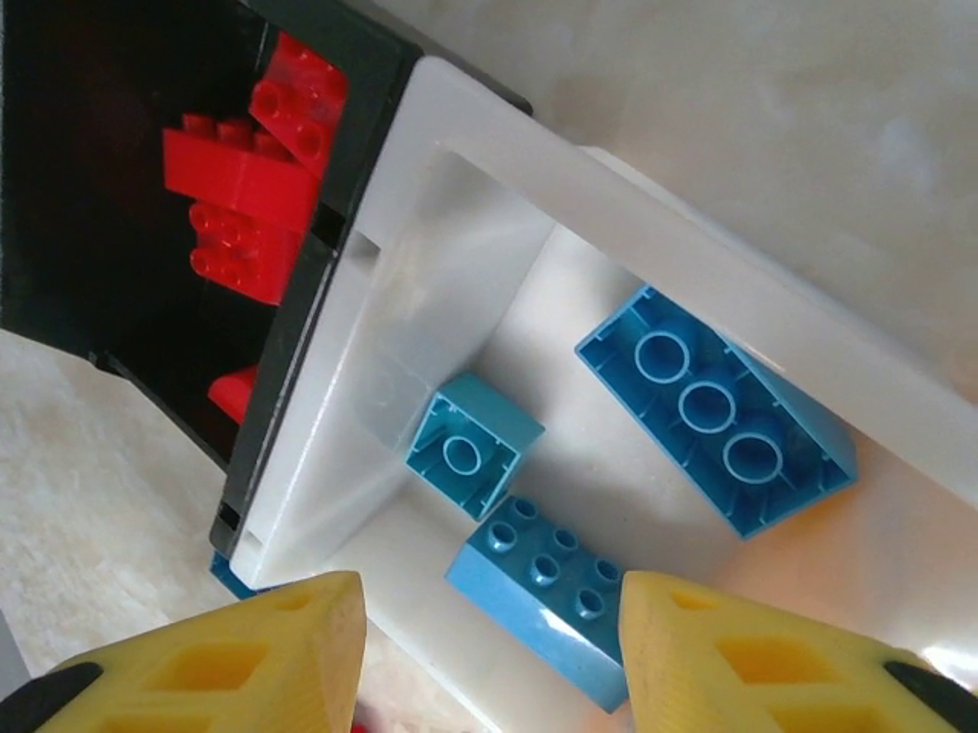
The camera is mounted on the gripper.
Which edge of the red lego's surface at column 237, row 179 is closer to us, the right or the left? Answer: the right edge
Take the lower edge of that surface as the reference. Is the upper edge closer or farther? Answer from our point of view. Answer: closer
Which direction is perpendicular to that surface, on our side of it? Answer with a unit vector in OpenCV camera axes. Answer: x=-0.46, y=0.32, z=-0.83
